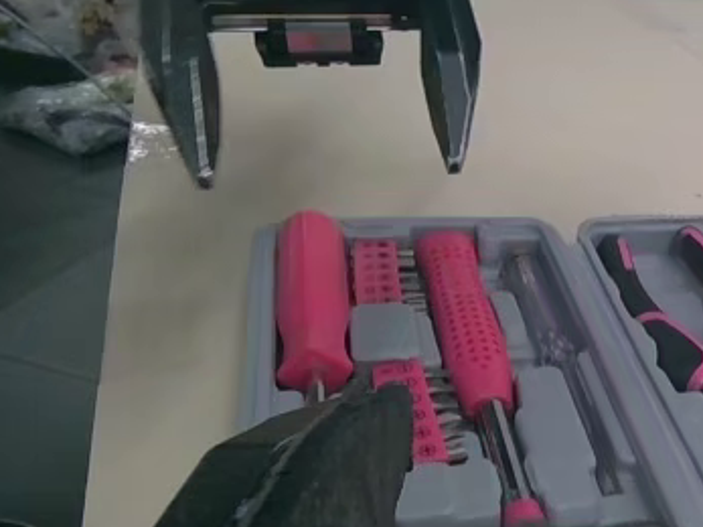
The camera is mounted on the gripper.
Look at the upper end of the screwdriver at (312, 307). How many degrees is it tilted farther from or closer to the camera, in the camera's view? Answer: 51° farther.
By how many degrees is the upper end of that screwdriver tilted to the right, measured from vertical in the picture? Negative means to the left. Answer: -1
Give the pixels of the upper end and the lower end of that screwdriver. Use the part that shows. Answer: (311, 212) and (313, 402)
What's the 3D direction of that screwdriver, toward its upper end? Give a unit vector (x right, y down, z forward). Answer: [-0.03, -0.60, 0.80]
